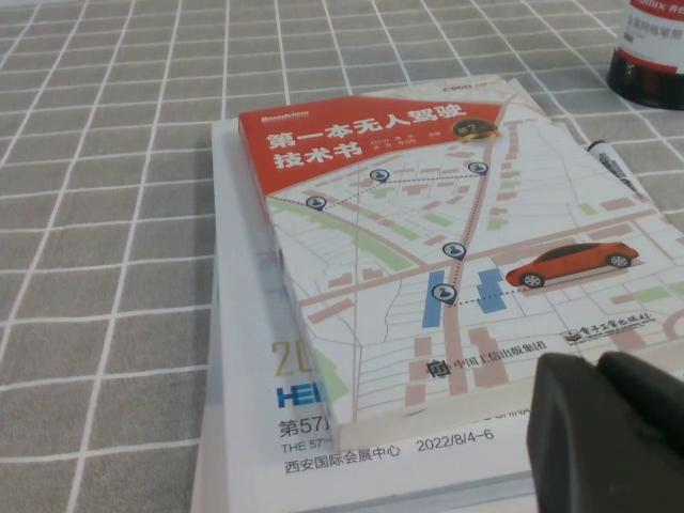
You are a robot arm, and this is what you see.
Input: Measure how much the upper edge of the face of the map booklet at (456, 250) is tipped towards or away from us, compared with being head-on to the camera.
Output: 51 deg away
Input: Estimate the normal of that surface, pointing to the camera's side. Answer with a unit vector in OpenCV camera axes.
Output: [-0.05, -0.77, -0.64]
